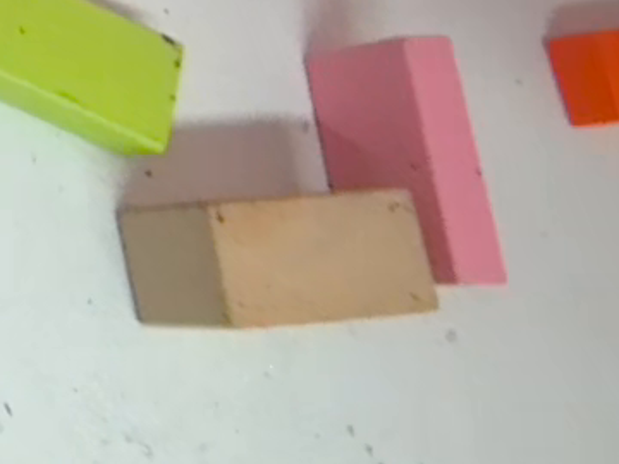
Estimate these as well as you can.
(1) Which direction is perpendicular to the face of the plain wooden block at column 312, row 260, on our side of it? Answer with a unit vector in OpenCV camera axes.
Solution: x=0.73, y=-0.09, z=-0.68
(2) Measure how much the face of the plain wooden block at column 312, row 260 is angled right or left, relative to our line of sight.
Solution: 47° right
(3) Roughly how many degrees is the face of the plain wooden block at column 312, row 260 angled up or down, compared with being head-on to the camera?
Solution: 6° up
